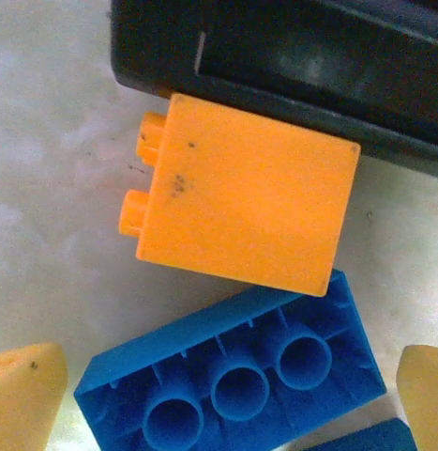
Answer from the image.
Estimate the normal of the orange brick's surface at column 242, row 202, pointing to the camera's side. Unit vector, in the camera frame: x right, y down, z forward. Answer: [0.13, 0.07, -0.99]
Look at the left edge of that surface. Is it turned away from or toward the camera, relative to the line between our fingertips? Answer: Toward the camera.
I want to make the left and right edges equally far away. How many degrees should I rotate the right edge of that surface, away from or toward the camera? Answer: Turn it 11 degrees toward the camera.
